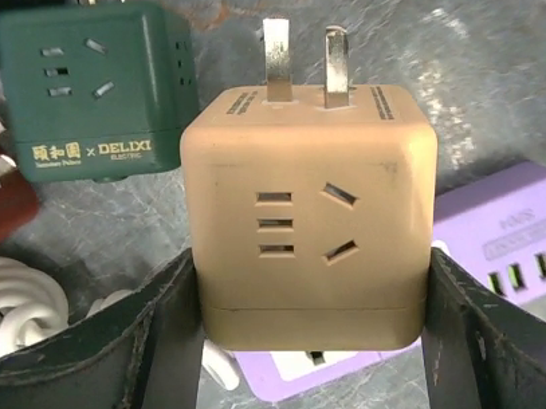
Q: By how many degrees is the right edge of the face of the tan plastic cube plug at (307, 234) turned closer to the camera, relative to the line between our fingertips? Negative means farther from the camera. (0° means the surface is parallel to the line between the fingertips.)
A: 0
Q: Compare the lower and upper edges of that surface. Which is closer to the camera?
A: The upper edge
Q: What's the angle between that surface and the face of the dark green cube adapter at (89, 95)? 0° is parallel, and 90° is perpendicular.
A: 10 deg
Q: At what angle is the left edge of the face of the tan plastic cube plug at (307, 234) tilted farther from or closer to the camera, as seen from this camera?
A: 1 deg farther from the camera
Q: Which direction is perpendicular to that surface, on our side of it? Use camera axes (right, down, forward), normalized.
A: [-0.08, 0.38, -0.92]
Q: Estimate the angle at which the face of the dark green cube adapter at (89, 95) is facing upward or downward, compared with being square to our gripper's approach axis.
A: 39 deg upward
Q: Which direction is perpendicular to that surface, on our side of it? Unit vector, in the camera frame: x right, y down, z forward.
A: [-0.03, 0.22, -0.97]
